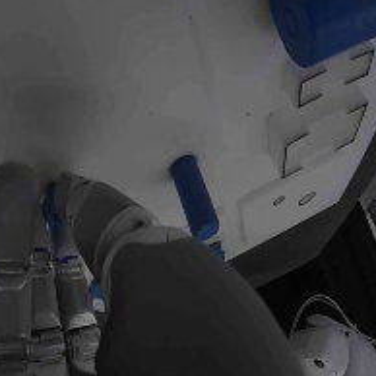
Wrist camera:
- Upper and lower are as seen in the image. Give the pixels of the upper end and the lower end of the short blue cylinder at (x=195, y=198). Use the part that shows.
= (x=180, y=158) and (x=209, y=238)
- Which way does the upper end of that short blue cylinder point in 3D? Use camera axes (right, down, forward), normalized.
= x=-0.38, y=-0.82, z=0.44
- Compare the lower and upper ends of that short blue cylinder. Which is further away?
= the upper end
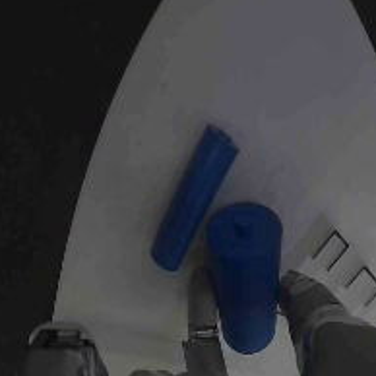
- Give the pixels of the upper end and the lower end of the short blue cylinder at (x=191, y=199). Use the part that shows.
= (x=225, y=133) and (x=161, y=266)
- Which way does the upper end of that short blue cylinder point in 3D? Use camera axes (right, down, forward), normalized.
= x=0.48, y=-0.83, z=-0.27
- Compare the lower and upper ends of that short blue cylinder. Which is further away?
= the lower end
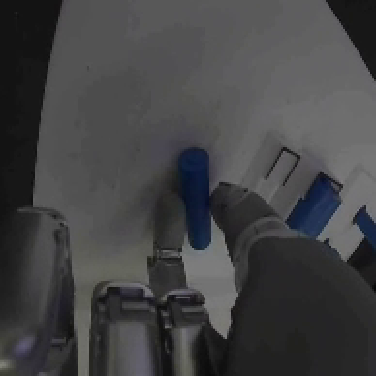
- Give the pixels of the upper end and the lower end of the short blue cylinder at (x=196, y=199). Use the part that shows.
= (x=191, y=148) and (x=201, y=249)
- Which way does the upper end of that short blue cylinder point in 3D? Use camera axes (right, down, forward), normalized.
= x=-0.11, y=-0.73, z=-0.67
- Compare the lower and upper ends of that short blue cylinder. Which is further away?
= the lower end
